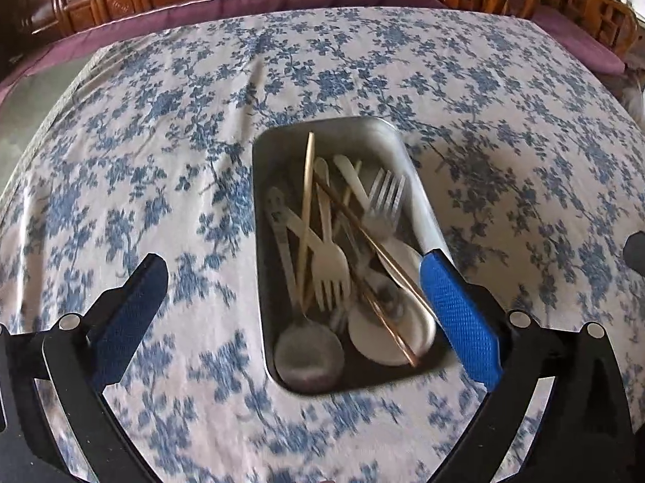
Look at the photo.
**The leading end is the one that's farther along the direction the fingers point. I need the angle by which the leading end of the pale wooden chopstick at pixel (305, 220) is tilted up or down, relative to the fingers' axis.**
49° up

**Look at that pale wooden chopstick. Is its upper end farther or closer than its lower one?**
farther

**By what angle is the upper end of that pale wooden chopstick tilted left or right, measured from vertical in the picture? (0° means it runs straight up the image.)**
4° right

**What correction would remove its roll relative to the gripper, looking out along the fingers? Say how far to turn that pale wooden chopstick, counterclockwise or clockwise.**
turn it 6° counterclockwise

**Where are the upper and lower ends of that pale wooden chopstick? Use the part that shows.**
(311, 131) and (298, 308)

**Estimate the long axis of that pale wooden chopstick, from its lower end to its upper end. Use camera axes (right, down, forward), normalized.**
x=0.05, y=-0.98, z=0.22

